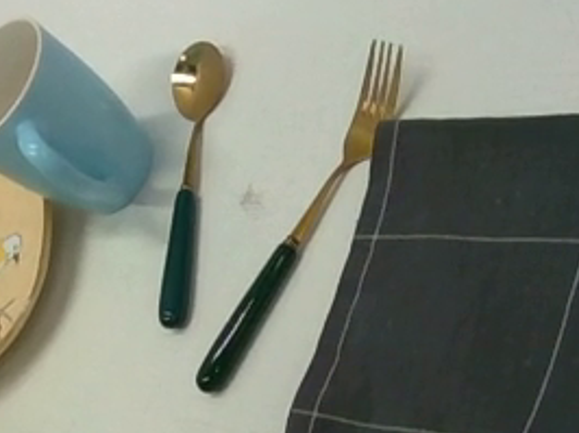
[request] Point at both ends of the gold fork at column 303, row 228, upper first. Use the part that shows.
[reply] column 410, row 53 and column 204, row 391
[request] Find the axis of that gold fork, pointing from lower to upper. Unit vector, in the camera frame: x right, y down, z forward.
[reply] x=0.51, y=-0.83, z=0.21
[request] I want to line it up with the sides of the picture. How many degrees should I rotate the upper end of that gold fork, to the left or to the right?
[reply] turn it left by 31 degrees
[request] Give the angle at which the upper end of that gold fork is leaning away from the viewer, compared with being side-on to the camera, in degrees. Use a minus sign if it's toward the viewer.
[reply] 12
